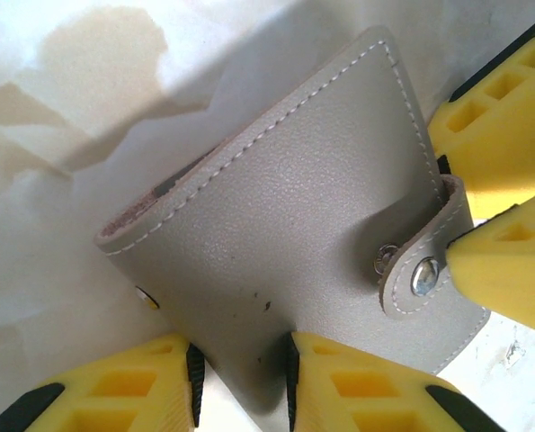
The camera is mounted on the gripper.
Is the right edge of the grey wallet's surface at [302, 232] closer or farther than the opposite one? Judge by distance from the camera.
farther
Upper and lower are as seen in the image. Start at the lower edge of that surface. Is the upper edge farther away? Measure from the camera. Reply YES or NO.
NO
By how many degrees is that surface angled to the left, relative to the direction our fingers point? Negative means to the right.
-23
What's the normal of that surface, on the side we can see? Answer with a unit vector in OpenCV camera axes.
(0.45, 0.21, -0.87)
